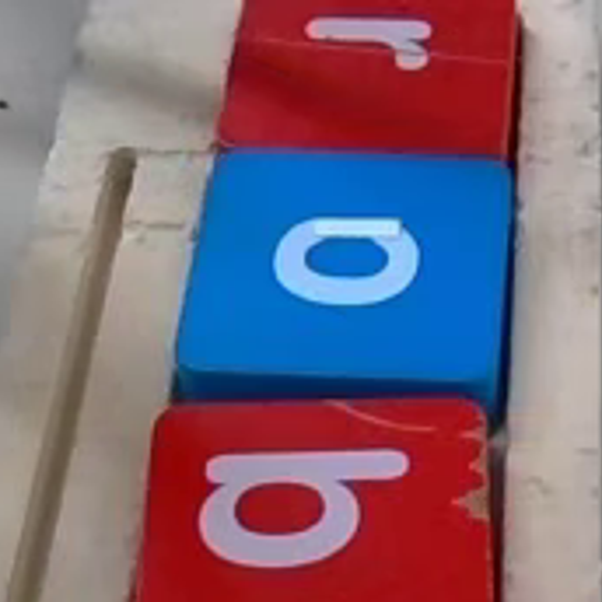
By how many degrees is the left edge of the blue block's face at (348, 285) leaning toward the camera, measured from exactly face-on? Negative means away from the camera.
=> -4
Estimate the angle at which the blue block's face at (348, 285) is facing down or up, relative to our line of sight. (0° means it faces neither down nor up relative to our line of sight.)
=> 49 degrees up
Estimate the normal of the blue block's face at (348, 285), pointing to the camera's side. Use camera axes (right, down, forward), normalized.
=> x=-0.08, y=-0.74, z=-0.67
